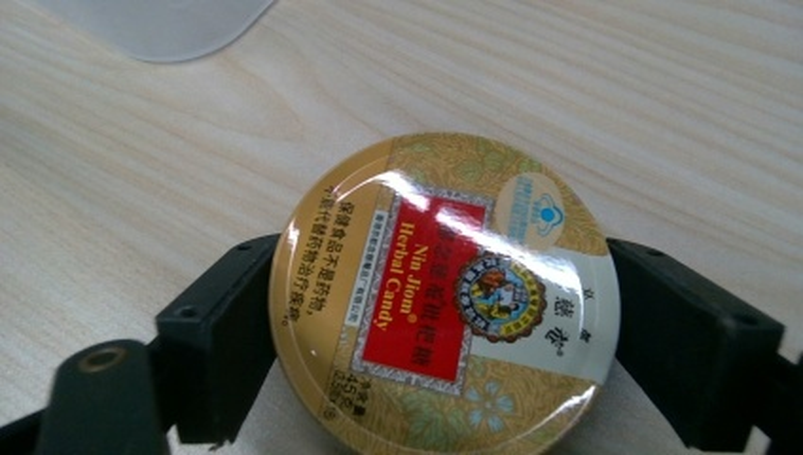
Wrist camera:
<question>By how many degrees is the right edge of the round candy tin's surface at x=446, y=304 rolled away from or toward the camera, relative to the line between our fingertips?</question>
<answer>2° toward the camera</answer>
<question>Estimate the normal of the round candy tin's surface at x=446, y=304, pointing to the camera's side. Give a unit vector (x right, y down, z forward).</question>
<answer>[-0.03, -0.30, -0.95]</answer>
